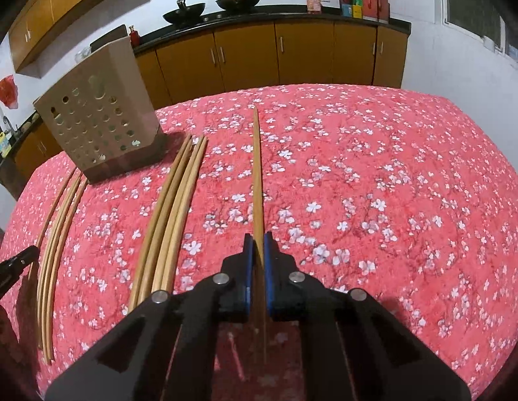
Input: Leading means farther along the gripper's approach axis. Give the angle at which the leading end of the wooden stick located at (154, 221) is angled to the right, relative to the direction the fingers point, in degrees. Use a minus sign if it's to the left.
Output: 2
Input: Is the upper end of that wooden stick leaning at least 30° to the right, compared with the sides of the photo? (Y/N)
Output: N
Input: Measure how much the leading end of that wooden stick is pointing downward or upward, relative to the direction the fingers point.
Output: 36° up.
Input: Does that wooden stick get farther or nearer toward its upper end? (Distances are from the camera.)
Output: Farther.
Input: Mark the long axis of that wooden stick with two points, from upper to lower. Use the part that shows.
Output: (190, 134) and (132, 312)
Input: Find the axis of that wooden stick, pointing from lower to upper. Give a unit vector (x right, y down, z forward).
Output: x=0.03, y=-0.80, z=0.60
